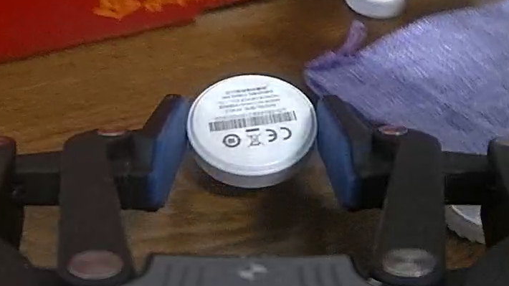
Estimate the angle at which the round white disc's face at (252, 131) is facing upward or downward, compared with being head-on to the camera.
33 degrees up

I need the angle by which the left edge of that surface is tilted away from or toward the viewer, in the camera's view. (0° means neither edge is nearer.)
2 degrees away

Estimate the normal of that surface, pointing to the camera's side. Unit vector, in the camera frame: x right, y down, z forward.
x=-0.03, y=-0.53, z=-0.85

